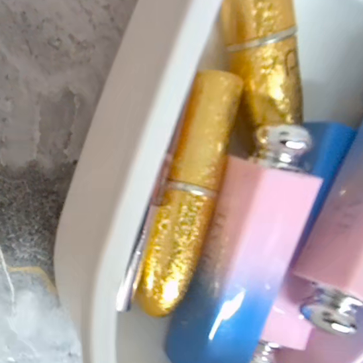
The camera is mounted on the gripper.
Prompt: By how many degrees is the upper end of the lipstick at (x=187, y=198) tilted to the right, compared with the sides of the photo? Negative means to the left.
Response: 16

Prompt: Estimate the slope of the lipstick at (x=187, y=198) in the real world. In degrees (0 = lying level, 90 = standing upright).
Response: 1 degree

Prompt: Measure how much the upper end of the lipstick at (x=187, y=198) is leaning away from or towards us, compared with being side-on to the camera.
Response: 0 degrees

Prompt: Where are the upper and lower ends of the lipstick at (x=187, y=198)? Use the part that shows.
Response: (x=225, y=71) and (x=153, y=316)

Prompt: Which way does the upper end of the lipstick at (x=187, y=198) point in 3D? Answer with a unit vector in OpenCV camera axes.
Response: (0.27, -0.96, 0.03)

